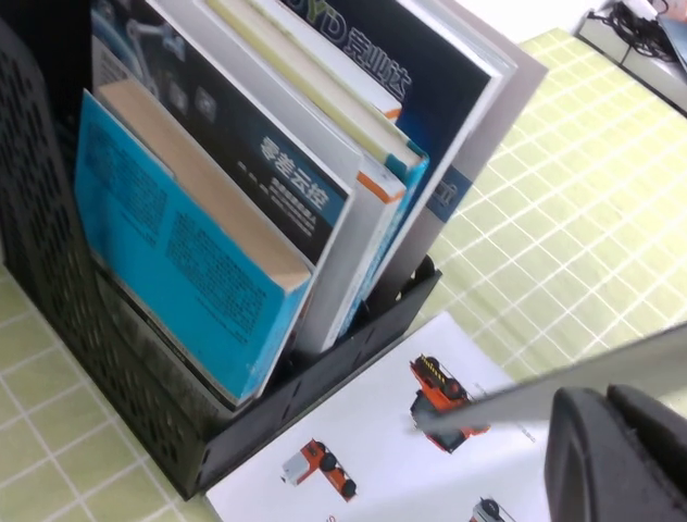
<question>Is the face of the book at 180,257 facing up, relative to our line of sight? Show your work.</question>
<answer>Normal (right, down, forward): [-0.64, 0.36, -0.68]
Result: No</answer>
